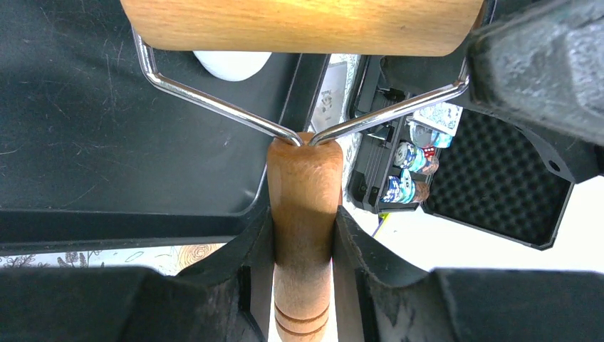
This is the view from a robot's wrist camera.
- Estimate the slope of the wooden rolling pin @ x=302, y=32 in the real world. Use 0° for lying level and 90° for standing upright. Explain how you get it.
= Ends: right x=475, y=34; left x=127, y=31
Axis, left to right (right, down, forward): x=1.00, y=0.01, z=0.00
Up: x=0.76, y=0.26, z=-0.59
Result: 50°.
